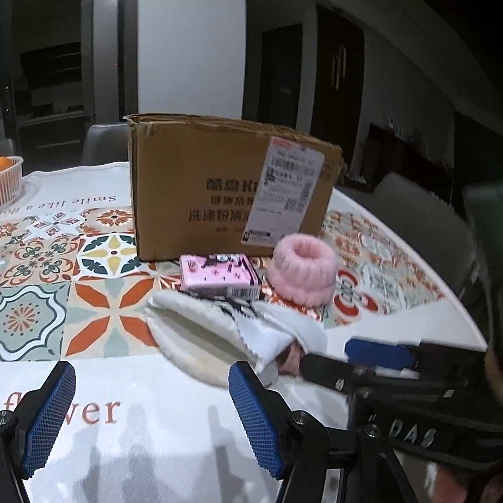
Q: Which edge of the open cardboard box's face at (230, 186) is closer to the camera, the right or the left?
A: the left edge
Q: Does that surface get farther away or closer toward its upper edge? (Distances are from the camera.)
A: closer
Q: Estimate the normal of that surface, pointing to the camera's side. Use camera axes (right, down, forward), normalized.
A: (0.38, 0.56, -0.74)
